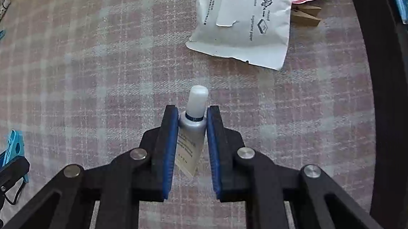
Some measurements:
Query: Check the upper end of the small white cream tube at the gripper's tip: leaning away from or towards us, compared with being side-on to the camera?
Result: towards
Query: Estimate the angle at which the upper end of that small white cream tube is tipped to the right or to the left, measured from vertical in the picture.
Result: right by 10°
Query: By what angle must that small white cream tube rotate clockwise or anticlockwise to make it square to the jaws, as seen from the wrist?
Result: turn it anticlockwise by 8°
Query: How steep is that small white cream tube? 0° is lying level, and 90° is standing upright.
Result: 24°
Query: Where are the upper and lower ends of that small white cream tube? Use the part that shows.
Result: (199,84) and (183,177)
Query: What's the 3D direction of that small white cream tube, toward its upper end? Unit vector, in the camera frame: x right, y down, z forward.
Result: x=0.16, y=-0.85, z=-0.50
